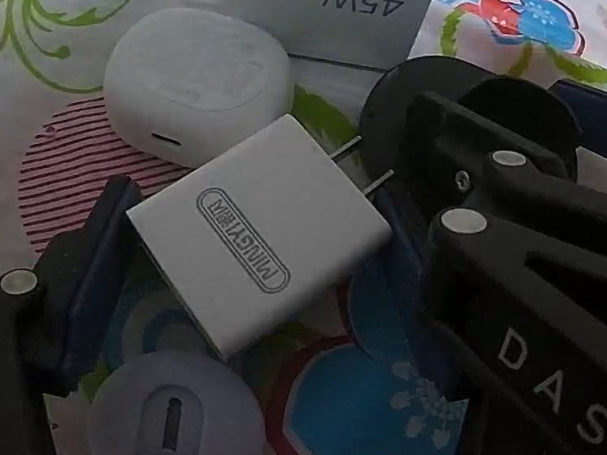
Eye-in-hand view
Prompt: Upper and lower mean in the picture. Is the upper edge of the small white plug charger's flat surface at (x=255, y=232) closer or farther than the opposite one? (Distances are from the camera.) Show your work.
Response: Normal (right, down, forward): (0.13, -0.29, -0.95)
Result: Farther

